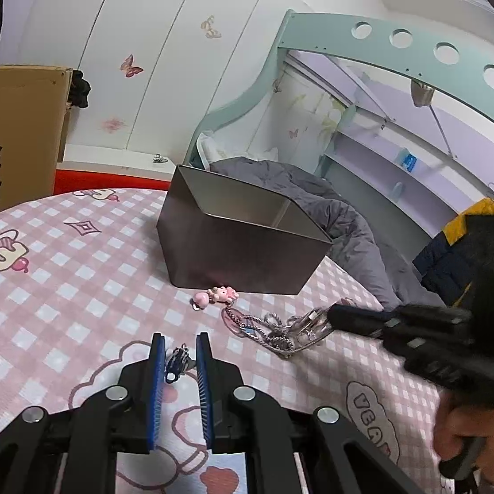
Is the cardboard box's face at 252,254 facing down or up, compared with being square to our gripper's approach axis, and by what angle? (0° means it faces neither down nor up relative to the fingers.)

29° down.

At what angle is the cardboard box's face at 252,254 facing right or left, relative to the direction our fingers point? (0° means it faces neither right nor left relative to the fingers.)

13° right.

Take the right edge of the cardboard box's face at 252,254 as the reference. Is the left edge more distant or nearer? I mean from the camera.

Nearer.

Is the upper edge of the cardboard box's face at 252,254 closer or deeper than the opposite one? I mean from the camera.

Closer.

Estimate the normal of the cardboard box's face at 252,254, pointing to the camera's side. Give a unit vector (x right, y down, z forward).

x=0.38, y=0.62, z=-0.69

